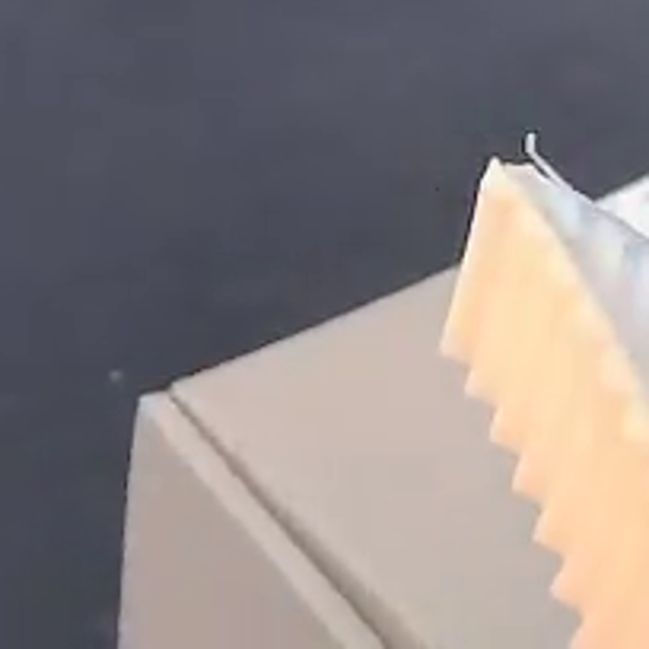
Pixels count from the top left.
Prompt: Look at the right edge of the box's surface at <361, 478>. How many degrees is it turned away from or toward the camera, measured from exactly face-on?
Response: Away from the camera by 9°

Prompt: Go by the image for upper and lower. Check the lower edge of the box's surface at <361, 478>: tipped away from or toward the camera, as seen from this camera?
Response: Toward the camera

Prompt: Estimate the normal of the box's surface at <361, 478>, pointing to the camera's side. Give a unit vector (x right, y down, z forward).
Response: [0.09, -0.75, -0.65]

